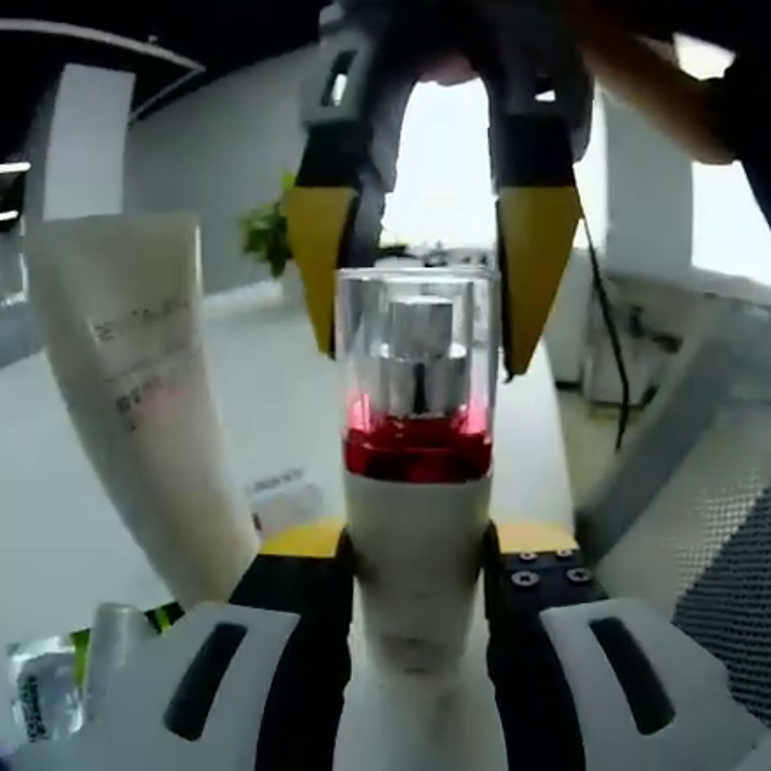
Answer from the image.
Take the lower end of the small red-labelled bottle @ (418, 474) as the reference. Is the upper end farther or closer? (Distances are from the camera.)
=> closer
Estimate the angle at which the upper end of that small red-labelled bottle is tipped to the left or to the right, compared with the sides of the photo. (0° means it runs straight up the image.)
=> 0 deg
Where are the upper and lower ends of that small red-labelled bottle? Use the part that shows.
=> (417, 267) and (416, 677)
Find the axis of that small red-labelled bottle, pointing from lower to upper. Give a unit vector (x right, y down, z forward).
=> x=-0.02, y=-0.98, z=-0.19
